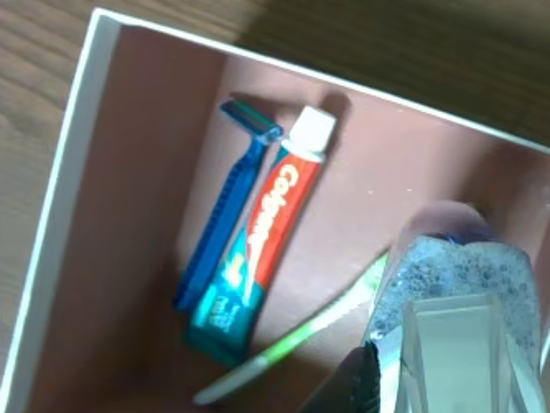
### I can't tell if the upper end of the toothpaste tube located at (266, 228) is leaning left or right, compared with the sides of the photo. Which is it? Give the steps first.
Ends: upper (323, 112); lower (205, 357)
Result: right

